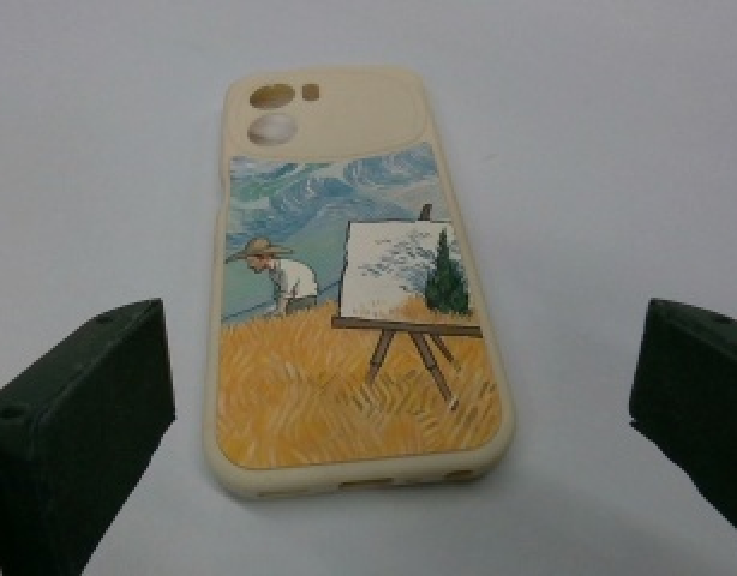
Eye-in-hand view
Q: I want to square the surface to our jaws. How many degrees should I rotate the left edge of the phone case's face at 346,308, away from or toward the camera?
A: turn it 1° toward the camera
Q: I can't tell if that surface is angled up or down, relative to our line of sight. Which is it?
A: up
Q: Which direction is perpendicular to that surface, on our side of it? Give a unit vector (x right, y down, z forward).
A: [0.01, -0.58, -0.82]
